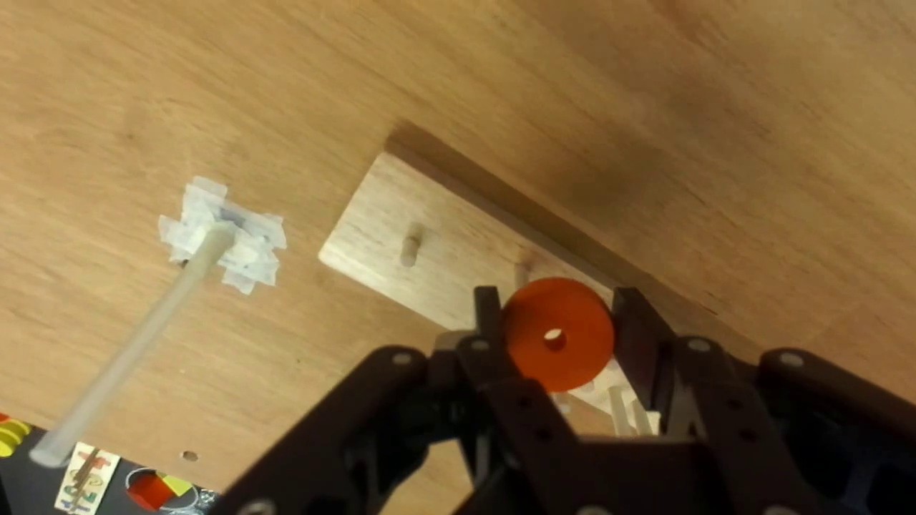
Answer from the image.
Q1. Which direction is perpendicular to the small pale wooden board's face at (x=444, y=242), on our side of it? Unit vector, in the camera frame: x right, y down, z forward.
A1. [-0.05, 0.54, -0.84]

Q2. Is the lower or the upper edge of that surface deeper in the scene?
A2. Lower

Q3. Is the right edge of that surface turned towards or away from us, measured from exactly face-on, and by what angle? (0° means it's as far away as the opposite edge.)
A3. 5° towards

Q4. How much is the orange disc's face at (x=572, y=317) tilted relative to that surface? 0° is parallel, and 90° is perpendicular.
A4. 28°

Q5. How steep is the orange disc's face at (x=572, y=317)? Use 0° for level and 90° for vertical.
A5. 28°

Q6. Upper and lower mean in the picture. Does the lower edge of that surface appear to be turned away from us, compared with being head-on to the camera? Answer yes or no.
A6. Yes

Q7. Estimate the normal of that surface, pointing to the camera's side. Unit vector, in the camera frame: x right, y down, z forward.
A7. [-0.02, 0.08, -1.00]

